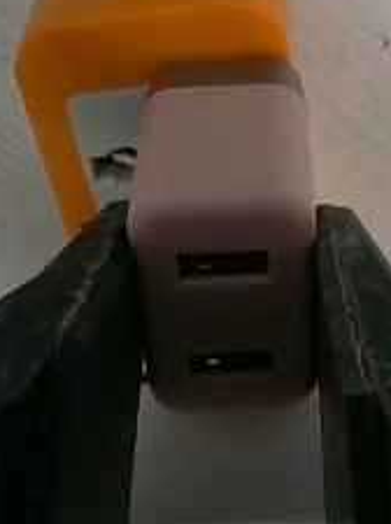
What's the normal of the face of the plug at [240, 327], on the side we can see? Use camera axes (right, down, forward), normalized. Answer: [-0.05, 0.60, -0.80]
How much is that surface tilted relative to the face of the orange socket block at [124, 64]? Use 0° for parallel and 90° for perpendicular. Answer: 5 degrees
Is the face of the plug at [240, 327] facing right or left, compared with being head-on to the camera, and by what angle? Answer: 1 degree left
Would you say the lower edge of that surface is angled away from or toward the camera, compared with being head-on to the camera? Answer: away
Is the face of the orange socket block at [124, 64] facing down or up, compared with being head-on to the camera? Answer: down
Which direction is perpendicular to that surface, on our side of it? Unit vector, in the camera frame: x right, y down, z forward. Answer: [-0.02, 0.65, -0.76]
